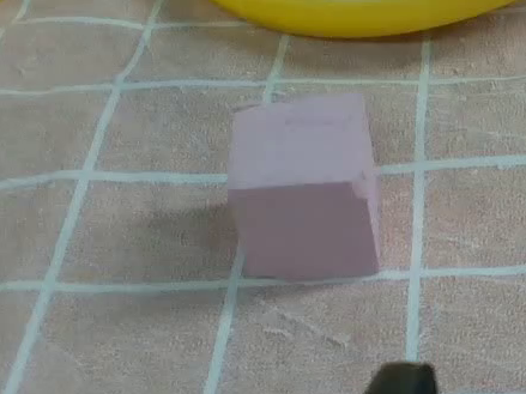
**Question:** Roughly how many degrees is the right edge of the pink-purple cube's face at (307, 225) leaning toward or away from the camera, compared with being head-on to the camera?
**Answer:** Toward the camera by 8°.

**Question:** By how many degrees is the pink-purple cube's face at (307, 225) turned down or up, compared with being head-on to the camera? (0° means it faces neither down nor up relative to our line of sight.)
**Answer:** Down by 45°.

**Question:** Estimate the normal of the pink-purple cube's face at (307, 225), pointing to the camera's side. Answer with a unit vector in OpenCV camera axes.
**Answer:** x=-0.13, y=0.69, z=-0.72

